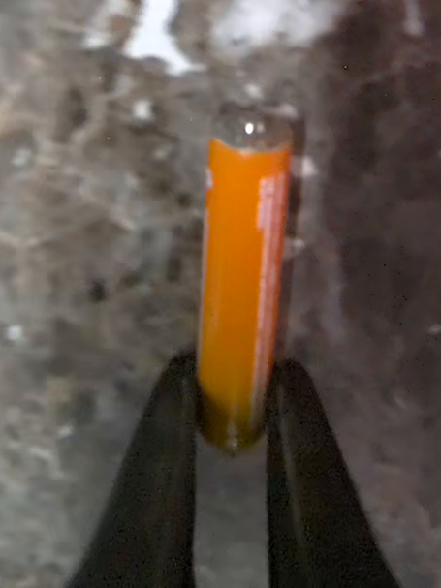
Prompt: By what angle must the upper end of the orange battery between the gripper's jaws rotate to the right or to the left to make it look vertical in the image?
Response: Turn it left by 5°.

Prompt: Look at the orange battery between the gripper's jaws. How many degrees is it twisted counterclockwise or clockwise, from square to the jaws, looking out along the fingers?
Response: CW by 5°.

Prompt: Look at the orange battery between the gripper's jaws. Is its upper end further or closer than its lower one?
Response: Closer.

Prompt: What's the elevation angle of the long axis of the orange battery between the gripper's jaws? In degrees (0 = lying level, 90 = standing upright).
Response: 7°.

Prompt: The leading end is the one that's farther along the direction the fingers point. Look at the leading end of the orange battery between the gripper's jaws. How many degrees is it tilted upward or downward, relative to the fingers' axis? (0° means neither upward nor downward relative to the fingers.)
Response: Up by 75°.

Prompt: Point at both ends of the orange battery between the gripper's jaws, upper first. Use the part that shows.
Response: (256, 110) and (228, 452)

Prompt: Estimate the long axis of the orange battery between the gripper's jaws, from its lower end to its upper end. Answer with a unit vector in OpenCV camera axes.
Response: (0.07, -0.85, -0.53)

